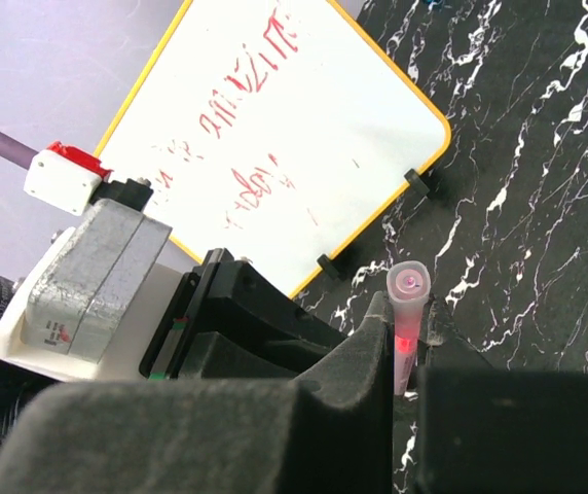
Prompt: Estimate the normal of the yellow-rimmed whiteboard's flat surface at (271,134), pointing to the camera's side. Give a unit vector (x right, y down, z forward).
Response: (-0.38, 0.43, -0.82)

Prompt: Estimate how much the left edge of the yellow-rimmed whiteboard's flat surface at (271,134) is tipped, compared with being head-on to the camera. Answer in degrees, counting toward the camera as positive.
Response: -26

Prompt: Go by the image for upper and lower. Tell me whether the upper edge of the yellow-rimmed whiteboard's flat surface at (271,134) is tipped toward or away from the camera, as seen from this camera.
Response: Toward.

